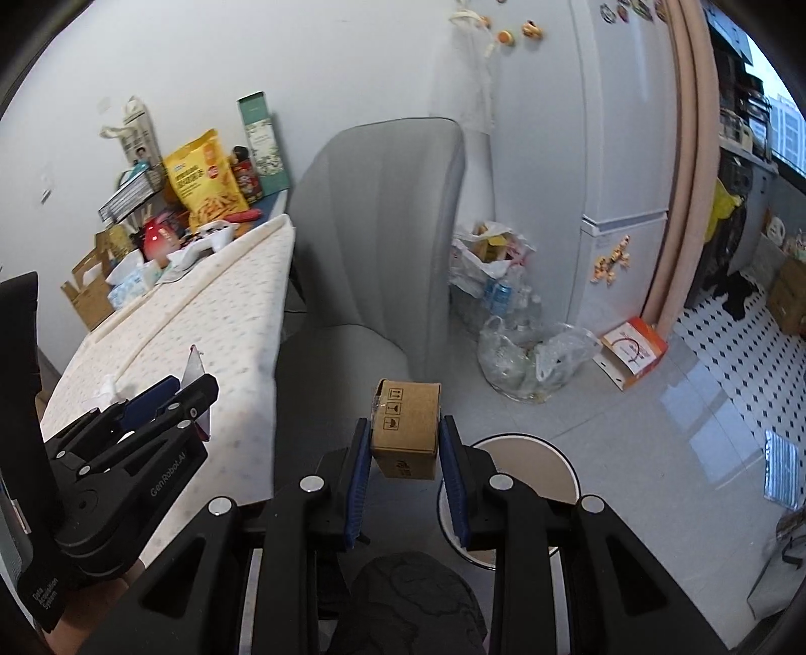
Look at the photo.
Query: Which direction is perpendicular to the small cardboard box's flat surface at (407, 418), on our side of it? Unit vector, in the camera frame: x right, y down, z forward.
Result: [-0.01, -0.63, -0.78]
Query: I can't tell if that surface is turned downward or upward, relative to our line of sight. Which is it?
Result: up
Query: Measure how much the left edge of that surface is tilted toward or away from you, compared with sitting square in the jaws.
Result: 1° away
